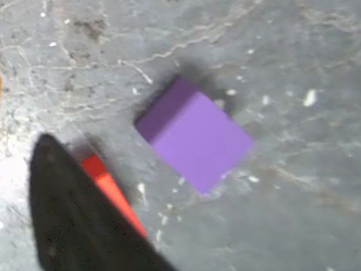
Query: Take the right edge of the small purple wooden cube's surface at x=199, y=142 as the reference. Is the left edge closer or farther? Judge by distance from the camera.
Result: closer
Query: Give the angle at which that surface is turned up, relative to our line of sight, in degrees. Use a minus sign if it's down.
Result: -28
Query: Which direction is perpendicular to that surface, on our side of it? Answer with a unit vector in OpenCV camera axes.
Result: (0.42, 0.42, -0.81)
